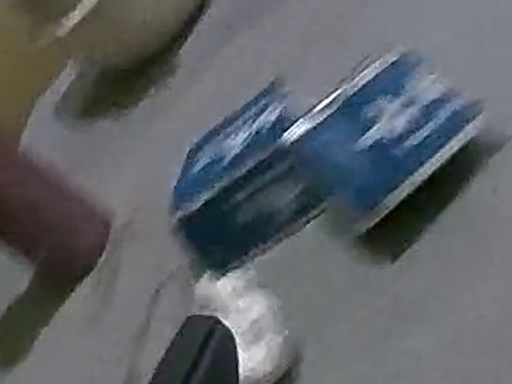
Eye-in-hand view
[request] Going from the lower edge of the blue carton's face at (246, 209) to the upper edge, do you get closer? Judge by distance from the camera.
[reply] yes
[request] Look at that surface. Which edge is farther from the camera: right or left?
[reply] left
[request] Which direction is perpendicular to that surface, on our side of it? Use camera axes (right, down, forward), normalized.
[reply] x=-0.22, y=0.48, z=-0.85
